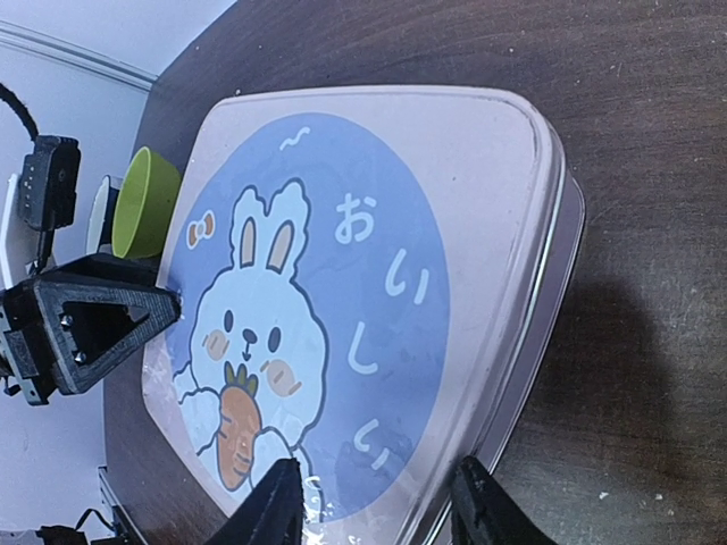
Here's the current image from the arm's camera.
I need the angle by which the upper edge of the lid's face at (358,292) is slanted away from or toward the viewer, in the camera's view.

away by 5°

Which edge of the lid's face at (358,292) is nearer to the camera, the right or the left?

right

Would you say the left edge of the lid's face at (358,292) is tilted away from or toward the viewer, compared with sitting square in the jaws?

away

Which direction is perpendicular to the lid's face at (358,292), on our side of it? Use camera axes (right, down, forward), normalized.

[-0.61, -0.11, -0.79]

